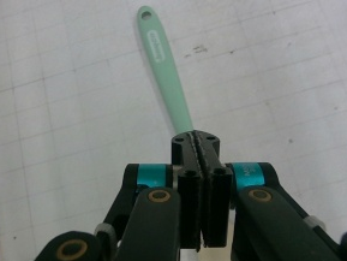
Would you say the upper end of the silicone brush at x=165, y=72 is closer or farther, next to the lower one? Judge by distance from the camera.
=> Farther
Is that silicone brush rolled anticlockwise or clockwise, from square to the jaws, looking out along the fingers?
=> Anticlockwise
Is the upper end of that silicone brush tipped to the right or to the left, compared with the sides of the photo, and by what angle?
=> 18 degrees left
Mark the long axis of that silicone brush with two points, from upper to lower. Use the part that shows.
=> x=143, y=6 and x=184, y=132
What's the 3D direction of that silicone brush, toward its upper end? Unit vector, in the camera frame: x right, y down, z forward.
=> [-0.29, -0.93, 0.23]
